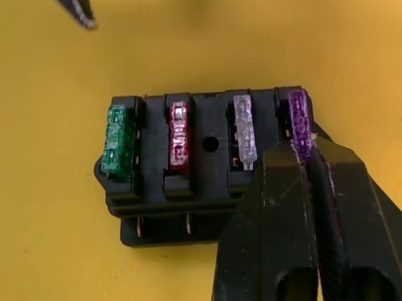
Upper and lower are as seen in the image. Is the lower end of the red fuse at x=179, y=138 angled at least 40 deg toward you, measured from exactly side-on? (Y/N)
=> N
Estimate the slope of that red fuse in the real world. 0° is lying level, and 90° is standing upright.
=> 4 deg.
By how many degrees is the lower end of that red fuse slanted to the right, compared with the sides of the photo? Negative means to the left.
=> 1
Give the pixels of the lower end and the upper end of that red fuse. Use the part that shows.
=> x=179, y=174 and x=178, y=101
